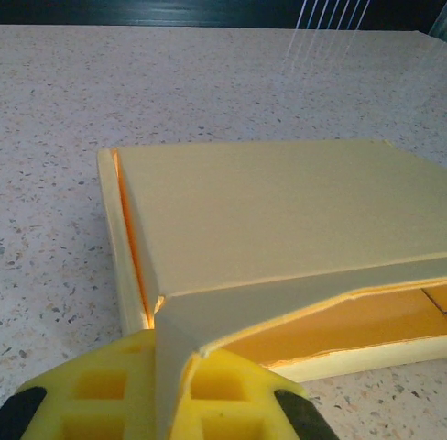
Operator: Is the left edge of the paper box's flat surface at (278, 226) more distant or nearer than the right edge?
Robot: nearer
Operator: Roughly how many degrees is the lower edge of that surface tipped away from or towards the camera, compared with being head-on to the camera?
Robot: towards the camera by 56°
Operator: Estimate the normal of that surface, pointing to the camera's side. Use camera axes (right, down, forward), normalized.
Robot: (0.15, -0.82, -0.56)
